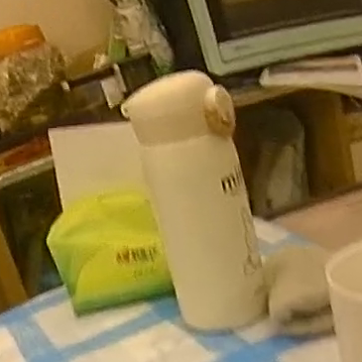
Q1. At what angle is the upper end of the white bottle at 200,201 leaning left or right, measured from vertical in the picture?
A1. 14° left.

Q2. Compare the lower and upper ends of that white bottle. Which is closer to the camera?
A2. Upper.

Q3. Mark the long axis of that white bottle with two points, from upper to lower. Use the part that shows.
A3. 167,75 and 230,329

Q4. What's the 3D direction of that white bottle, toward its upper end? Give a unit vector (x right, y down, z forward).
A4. x=-0.23, y=-0.94, z=-0.26

